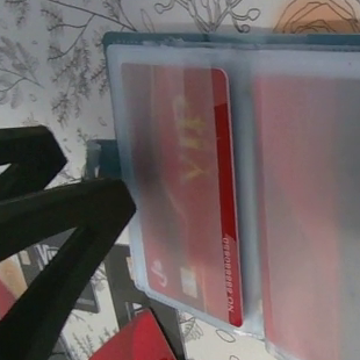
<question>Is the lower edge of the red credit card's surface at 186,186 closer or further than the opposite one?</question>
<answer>further</answer>
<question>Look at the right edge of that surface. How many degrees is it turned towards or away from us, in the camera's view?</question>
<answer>towards us by 56°</answer>
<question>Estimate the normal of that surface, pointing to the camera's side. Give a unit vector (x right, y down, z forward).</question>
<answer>x=-0.82, y=0.17, z=-0.54</answer>
